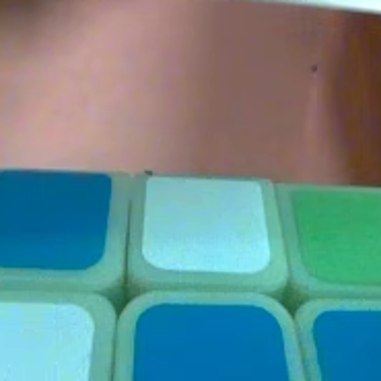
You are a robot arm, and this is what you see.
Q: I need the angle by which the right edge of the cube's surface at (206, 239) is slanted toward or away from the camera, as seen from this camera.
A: Away by 8 deg.
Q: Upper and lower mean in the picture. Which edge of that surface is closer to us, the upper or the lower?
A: Lower.
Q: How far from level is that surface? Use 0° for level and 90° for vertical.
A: 61 deg.
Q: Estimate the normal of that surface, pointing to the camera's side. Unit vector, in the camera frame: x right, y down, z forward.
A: [0.09, -0.65, -0.76]
